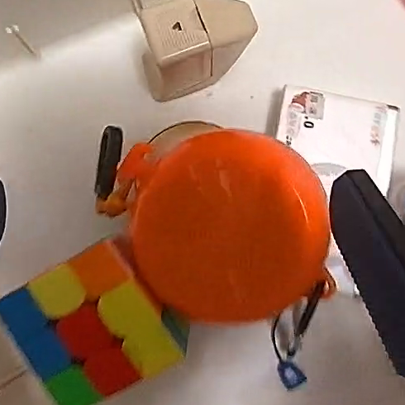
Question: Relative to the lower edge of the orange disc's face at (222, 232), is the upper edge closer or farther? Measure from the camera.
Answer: closer

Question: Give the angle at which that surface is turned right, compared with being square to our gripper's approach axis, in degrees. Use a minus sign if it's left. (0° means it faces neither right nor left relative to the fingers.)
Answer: -15

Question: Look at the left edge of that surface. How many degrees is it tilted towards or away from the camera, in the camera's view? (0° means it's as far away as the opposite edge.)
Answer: away by 6°

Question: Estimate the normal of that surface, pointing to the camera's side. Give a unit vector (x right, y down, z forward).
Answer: x=-0.14, y=0.12, z=-0.98

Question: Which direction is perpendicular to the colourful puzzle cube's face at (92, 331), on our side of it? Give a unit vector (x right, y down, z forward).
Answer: x=0.00, y=-0.03, z=-1.00

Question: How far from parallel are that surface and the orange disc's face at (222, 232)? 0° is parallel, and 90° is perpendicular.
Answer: 12°

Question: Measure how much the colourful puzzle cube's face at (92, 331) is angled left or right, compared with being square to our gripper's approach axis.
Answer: left by 6°

